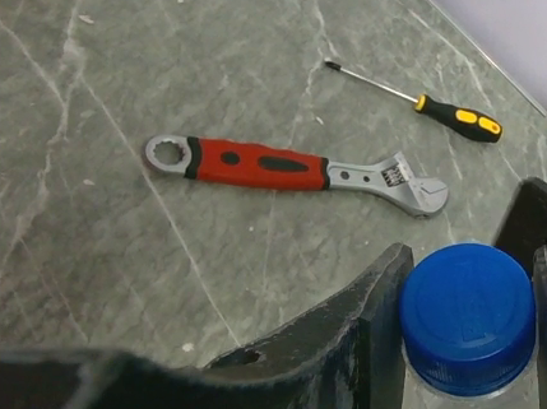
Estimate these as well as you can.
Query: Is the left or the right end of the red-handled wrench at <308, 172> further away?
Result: The right end.
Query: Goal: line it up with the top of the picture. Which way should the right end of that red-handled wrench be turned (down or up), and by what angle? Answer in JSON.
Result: {"turn": "up", "degrees": 7}
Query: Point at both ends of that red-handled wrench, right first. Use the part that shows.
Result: <448, 189> and <143, 152>
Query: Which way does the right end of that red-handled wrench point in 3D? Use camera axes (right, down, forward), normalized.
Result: [0.95, 0.09, 0.30]
